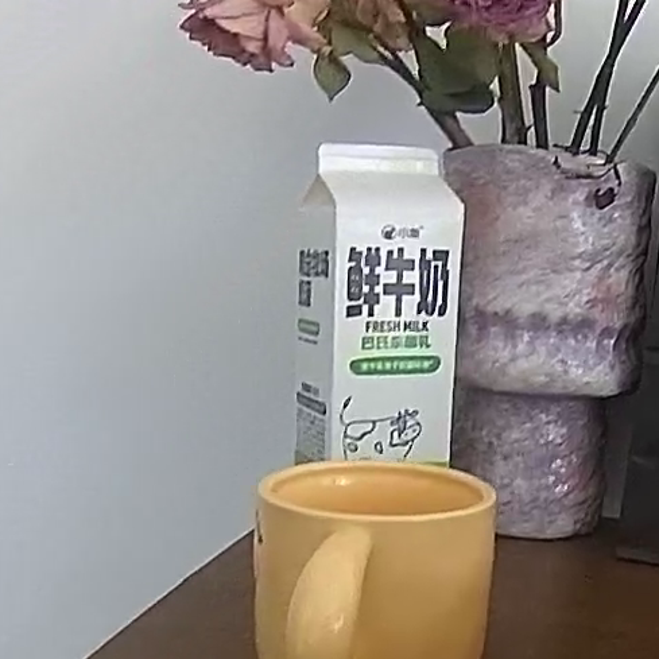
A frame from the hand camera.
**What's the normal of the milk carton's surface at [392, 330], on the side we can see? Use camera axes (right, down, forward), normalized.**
(0.31, 0.07, -0.95)

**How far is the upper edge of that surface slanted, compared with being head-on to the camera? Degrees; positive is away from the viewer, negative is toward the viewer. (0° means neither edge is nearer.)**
-5

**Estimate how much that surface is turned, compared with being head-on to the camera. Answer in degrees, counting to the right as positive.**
21

